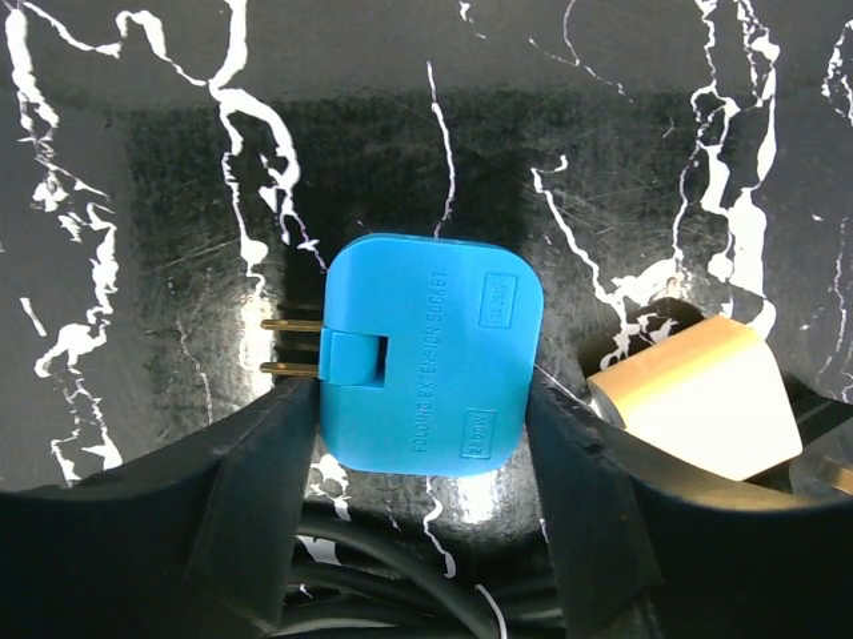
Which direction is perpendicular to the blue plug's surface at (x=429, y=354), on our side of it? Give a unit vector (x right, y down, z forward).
[0.02, 0.22, -0.98]

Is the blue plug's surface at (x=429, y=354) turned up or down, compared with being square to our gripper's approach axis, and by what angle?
36 deg up

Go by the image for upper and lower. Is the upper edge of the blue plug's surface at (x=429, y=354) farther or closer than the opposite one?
closer

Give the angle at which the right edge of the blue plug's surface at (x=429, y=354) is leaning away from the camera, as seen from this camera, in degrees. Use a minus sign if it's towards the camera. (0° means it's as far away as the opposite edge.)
2

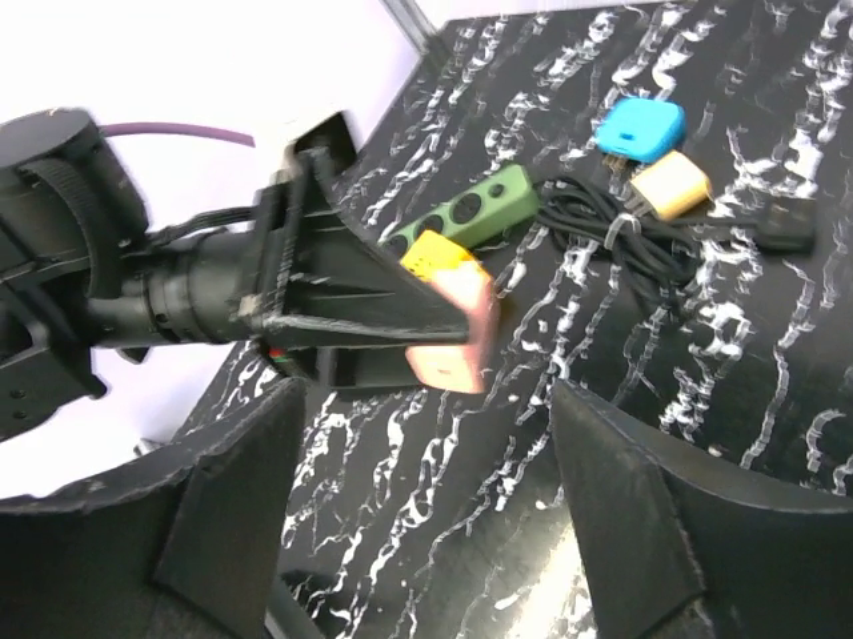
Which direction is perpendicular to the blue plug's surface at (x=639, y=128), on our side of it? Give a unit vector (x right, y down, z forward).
[-0.58, -0.38, -0.72]

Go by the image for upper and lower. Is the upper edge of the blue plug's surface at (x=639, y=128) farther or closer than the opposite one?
farther

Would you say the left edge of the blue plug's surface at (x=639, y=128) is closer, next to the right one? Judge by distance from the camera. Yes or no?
no

